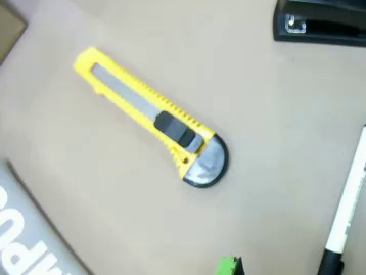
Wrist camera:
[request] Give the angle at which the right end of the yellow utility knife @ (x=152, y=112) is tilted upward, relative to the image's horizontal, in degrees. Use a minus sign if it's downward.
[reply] -39
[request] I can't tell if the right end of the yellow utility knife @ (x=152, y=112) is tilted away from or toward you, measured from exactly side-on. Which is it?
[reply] toward
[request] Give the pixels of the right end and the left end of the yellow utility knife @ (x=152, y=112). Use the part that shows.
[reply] (x=226, y=170) and (x=81, y=52)
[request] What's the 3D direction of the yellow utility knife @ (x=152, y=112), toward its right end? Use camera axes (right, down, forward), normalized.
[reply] (0.75, 0.58, -0.32)
